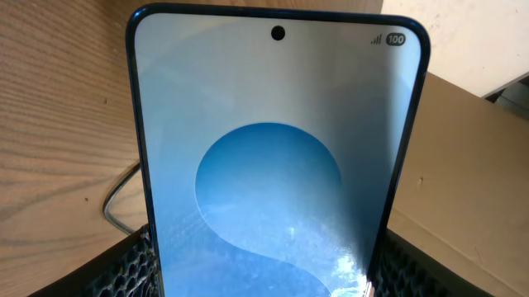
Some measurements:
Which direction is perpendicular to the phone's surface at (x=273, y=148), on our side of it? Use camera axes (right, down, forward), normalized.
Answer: [-0.02, 0.33, -0.94]
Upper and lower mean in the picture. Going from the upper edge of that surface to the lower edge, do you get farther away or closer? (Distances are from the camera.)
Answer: Farther away.
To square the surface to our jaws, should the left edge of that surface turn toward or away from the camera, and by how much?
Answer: Turn it 1 degree toward the camera.
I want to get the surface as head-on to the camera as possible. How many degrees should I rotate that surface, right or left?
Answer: 0 degrees.
